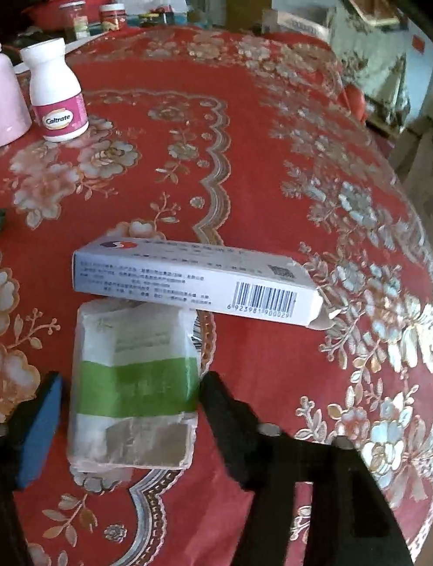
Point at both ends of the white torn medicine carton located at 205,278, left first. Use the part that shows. 72,260 and 335,303
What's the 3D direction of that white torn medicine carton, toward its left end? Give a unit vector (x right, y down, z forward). x=-0.97, y=-0.15, z=-0.18
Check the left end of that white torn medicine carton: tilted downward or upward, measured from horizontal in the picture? upward
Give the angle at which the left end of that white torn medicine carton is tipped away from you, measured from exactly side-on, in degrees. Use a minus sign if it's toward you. -11
